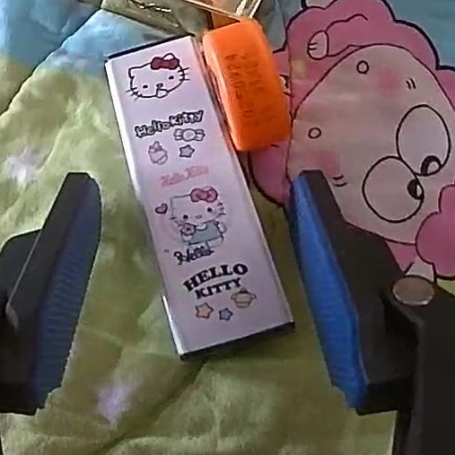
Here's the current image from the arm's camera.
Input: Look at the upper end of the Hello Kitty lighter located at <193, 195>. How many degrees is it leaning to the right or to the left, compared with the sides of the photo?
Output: 17 deg to the left.
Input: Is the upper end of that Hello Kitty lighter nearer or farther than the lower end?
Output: Farther.
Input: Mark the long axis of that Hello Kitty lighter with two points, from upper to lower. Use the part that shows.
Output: <149, 44> and <238, 344>
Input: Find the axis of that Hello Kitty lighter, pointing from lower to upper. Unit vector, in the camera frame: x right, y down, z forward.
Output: (-0.29, -0.92, 0.27)
